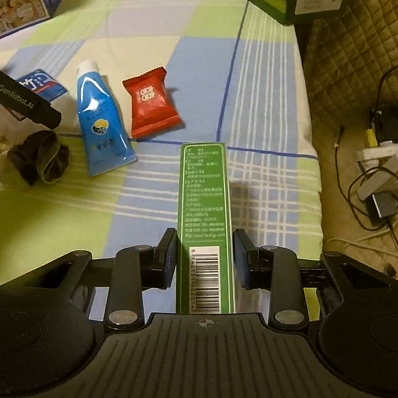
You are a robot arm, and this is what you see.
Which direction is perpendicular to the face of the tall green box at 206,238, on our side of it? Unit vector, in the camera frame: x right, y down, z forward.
[-0.08, -0.50, -0.87]
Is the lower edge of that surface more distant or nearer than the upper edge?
Nearer.
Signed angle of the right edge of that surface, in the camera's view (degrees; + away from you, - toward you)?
-4
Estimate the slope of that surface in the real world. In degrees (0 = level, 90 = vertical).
5°.
